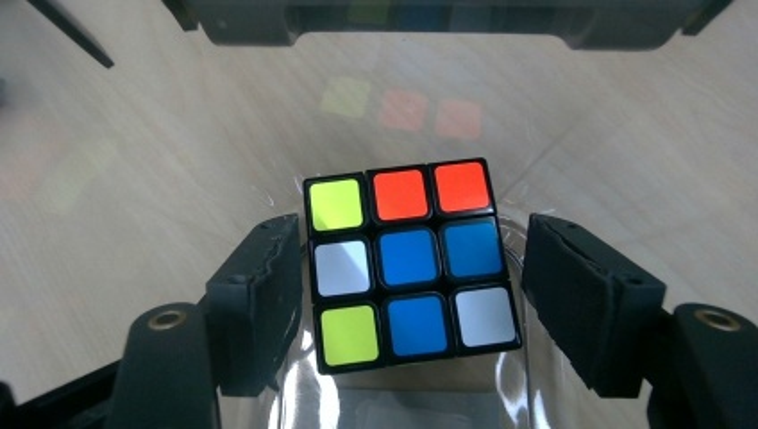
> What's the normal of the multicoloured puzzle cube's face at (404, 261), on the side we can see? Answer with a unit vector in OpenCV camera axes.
(-0.02, -0.28, -0.96)
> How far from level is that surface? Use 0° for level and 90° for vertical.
3°
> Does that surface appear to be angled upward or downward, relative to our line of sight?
Upward
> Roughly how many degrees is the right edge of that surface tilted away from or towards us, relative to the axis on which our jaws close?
Towards us by 2°
